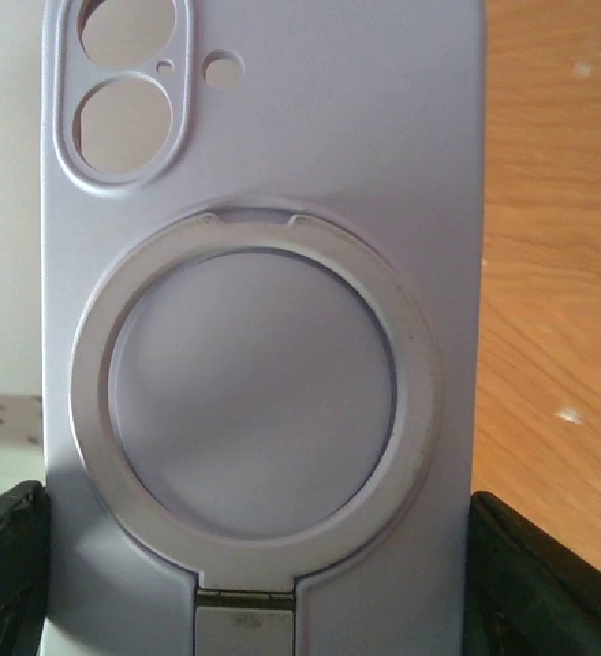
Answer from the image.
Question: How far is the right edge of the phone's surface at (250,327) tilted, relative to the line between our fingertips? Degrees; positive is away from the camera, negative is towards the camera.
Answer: -1

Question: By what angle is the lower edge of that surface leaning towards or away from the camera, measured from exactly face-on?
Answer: 0 deg

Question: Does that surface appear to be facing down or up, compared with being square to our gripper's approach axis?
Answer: up

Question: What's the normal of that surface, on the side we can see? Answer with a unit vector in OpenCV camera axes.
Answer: (0.06, -0.01, -1.00)

